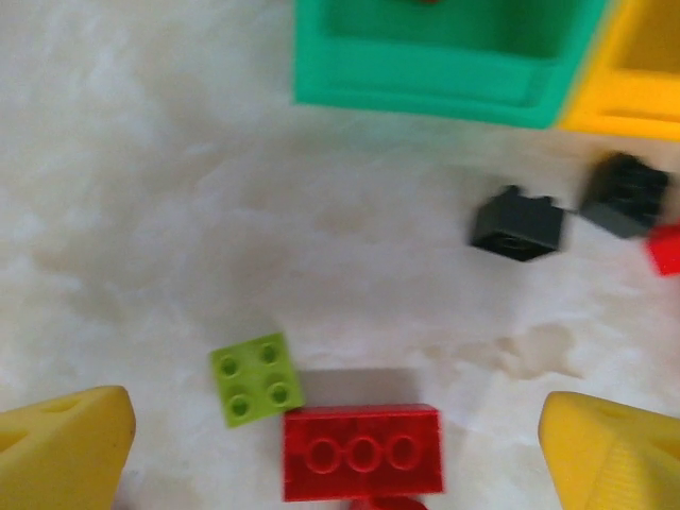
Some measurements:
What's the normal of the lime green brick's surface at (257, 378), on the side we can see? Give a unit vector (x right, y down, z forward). [0.11, -0.22, -0.97]
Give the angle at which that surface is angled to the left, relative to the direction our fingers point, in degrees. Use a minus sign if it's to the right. -7
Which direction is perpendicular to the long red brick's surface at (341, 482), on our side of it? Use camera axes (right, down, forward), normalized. [0.11, -0.22, -0.97]
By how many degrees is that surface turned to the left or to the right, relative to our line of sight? 7° to the right
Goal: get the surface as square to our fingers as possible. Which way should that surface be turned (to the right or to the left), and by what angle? turn it 7° to the left
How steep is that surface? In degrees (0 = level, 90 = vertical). 2°
